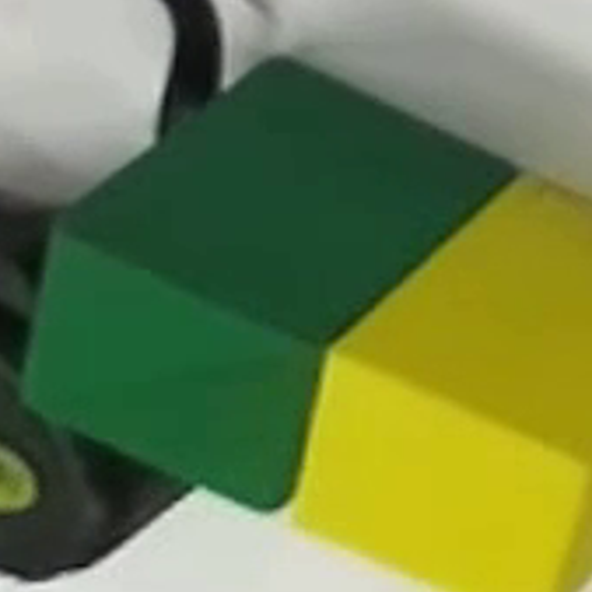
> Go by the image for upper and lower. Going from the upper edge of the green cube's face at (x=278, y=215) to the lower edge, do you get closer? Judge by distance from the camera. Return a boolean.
True
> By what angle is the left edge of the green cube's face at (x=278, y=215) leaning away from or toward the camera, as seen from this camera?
Away by 1 degree
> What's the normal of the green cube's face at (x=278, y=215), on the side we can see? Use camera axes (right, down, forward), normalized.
[-0.01, -0.58, -0.81]
